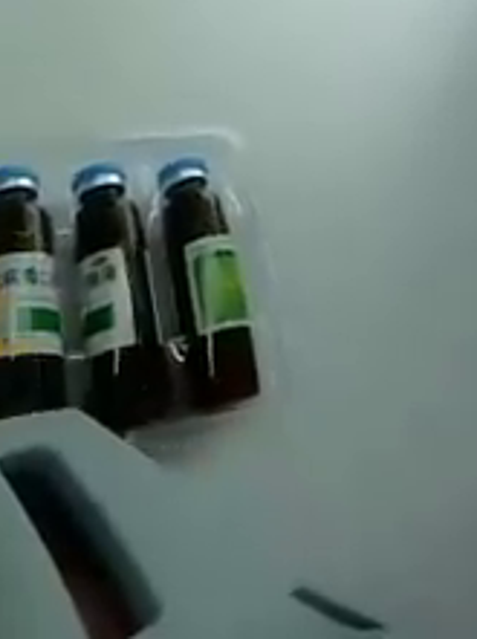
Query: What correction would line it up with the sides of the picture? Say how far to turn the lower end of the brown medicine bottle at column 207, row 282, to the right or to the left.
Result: turn it left by 11°
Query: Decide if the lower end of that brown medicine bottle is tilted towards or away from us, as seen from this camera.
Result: towards
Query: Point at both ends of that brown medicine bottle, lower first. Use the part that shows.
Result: column 227, row 405 and column 178, row 159
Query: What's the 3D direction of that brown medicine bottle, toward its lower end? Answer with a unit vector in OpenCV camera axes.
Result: (0.26, 0.93, -0.26)
